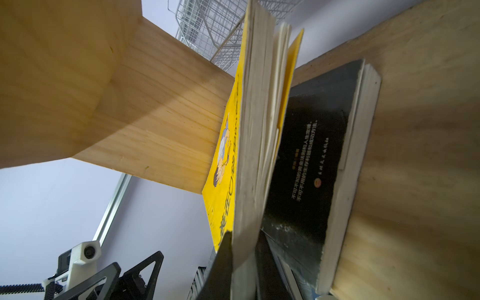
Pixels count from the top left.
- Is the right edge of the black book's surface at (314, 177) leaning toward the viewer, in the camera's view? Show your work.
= Normal (right, down, forward): x=-0.85, y=-0.30, z=-0.44
Result: Yes.
